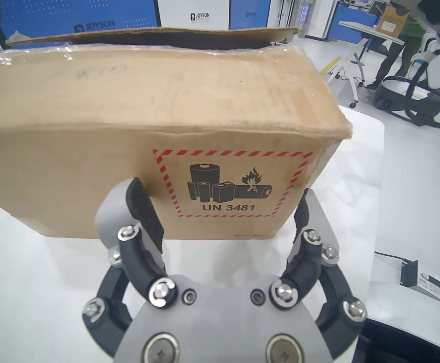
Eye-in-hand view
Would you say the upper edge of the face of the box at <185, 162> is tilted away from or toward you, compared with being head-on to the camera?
toward
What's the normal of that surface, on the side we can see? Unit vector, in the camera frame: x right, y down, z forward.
(0.01, 0.76, -0.65)
